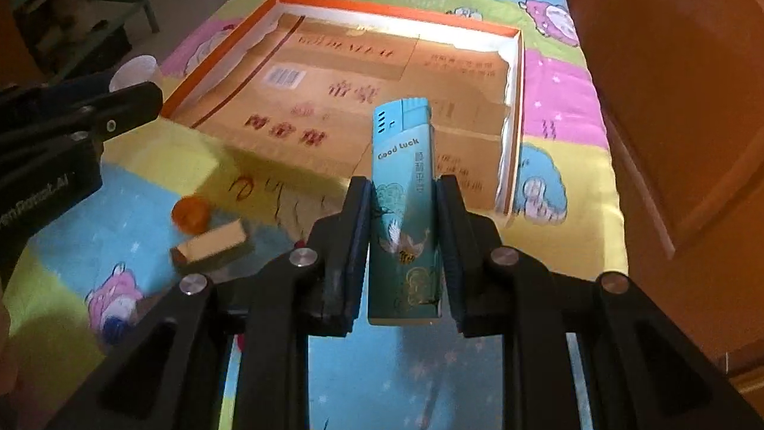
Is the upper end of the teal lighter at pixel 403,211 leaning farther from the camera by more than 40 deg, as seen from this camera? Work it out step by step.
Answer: Ends: upper 402,97; lower 404,324
Axis, lower to upper (right, down, forward): x=0.02, y=-0.96, z=0.28
Result: nope
